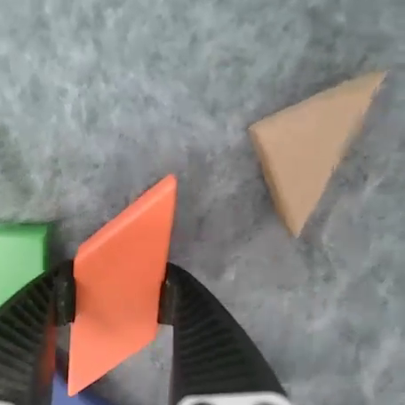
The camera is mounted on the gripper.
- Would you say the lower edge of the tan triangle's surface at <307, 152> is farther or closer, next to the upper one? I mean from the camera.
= farther
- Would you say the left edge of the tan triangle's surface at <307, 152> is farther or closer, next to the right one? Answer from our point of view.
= closer
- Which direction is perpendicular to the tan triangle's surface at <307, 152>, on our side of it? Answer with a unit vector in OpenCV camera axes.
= [0.21, 0.32, -0.93]
